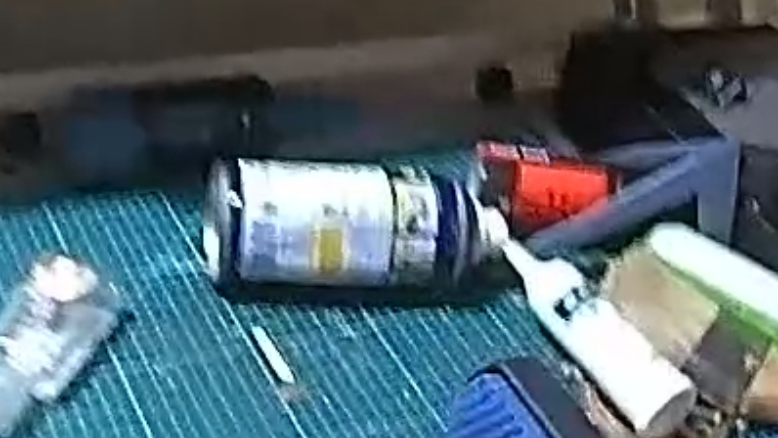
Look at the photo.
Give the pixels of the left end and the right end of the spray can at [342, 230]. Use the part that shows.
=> [203, 217] and [480, 241]
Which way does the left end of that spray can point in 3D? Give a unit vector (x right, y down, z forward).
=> x=-0.97, y=-0.09, z=-0.24
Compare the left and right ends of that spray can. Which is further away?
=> Right.
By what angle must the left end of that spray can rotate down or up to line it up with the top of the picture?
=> Turn it 5° down.
